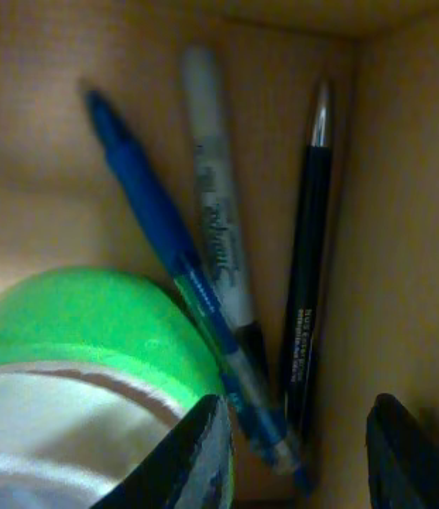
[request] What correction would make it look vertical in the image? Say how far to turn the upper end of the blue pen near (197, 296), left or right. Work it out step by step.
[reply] Ends: upper (90, 91); lower (302, 493)
Result: turn it right by 28 degrees
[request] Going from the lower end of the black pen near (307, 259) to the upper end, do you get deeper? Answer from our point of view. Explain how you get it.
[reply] Ends: upper (324, 82); lower (291, 437)
Axis, lower to upper (right, down, forward): [0.03, -0.95, -0.30]
Result: no
